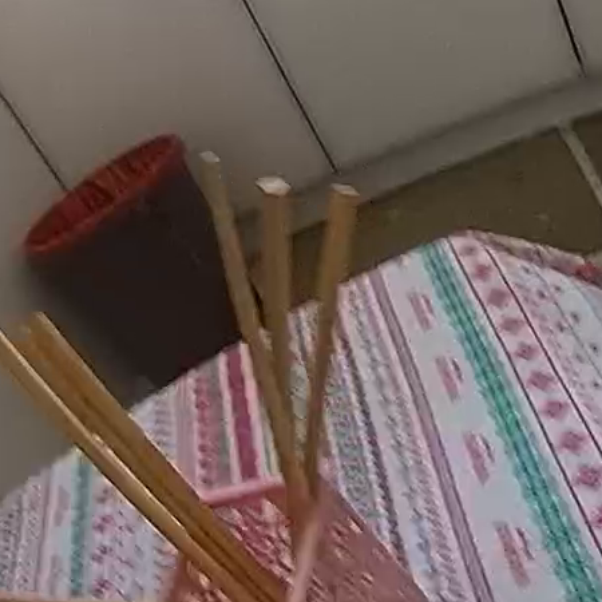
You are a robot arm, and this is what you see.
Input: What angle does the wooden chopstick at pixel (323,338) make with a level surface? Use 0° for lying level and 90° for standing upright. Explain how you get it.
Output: Ends: upper (346,185); lower (306,492)
Axis, lower to upper (right, down, forward): [0.11, -0.96, -0.26]
Up: [-0.49, -0.74, -0.47]
Result: 51°
